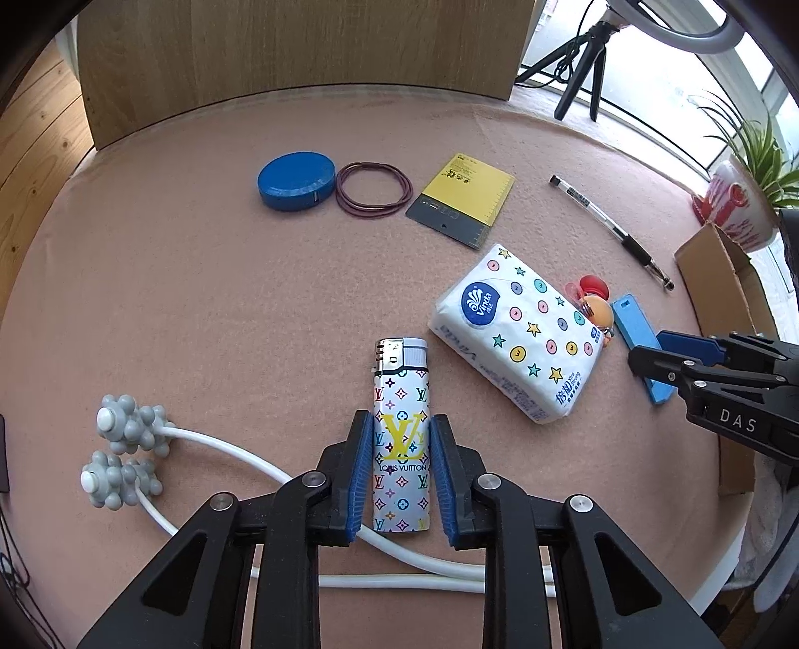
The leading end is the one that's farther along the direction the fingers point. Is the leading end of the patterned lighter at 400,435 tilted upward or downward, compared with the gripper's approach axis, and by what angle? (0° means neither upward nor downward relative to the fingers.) 57° up
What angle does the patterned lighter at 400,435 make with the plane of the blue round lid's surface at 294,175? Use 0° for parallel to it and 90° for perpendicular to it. 4°
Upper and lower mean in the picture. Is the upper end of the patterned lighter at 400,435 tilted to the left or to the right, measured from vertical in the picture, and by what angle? 0°
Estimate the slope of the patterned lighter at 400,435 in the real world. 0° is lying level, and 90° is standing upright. 4°
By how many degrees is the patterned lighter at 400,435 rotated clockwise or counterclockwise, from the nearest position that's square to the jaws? 0°
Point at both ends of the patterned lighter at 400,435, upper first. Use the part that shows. 401,337 and 399,531
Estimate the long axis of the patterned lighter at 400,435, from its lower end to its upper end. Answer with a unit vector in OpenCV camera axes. (0.01, -0.94, 0.35)
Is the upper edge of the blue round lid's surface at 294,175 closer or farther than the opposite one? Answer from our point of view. farther
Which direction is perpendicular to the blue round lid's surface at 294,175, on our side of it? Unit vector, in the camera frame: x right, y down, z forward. (0.13, -0.41, -0.90)
